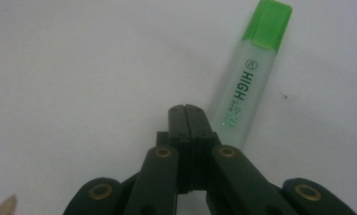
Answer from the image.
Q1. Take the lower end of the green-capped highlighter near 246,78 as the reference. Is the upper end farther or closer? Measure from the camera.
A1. Farther.

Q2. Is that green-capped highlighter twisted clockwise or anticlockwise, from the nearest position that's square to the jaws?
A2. Clockwise.

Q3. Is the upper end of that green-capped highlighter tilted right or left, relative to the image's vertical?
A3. Right.

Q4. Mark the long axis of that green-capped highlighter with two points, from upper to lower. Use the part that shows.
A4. 280,1 and 218,141

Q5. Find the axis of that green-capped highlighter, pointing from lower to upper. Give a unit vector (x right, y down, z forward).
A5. x=0.43, y=-0.89, z=0.14

